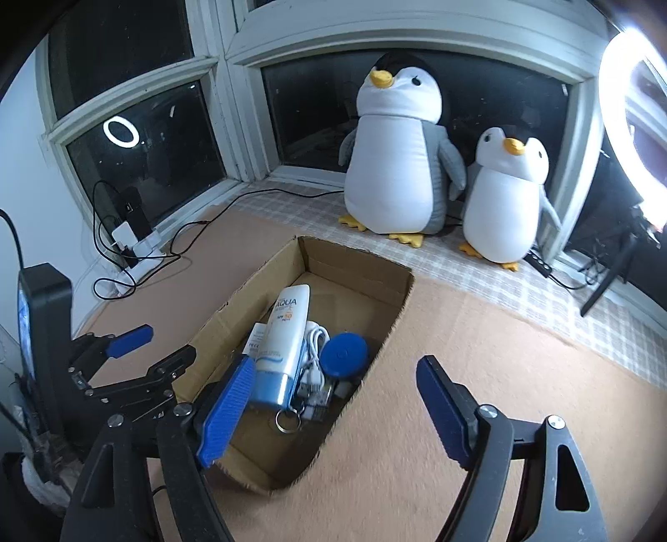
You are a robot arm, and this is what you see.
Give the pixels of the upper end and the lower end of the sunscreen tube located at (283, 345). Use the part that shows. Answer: (298, 282) and (270, 408)
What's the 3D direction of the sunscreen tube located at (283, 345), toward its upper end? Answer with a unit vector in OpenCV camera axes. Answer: [0.09, -0.70, 0.71]
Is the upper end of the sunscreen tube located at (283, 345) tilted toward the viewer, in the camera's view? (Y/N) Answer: N
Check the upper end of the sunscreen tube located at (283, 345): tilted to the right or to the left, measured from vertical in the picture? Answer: Right.
